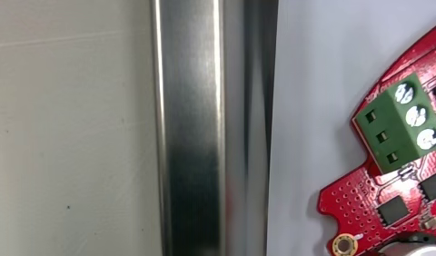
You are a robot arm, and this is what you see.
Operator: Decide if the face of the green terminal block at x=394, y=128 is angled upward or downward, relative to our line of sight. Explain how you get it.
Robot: Normal (right, down, forward): [-0.85, 0.43, -0.30]
Result: Down.
